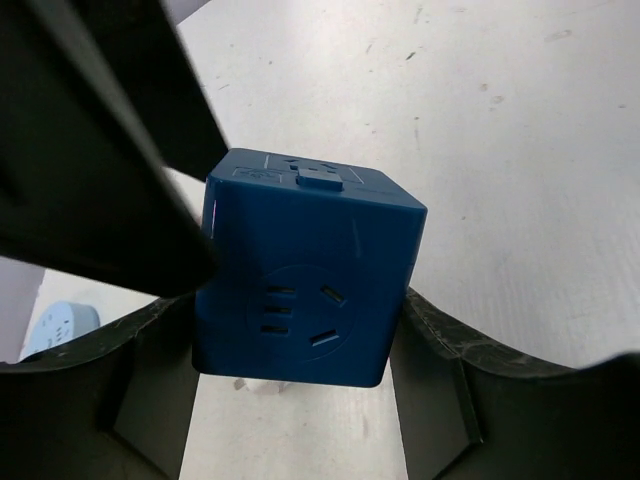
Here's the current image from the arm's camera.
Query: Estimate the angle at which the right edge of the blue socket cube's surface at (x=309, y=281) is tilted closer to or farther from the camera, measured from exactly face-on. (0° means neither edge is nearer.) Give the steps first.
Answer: Normal (right, down, forward): (0.10, 0.33, -0.94)
Result: farther from the camera by 5°
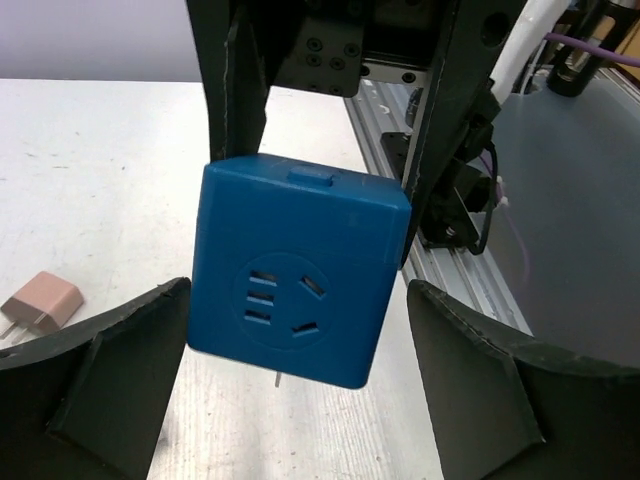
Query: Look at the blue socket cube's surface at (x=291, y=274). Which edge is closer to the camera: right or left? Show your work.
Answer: Normal (right, down, forward): (-0.13, 0.25, -0.96)
Result: the right edge
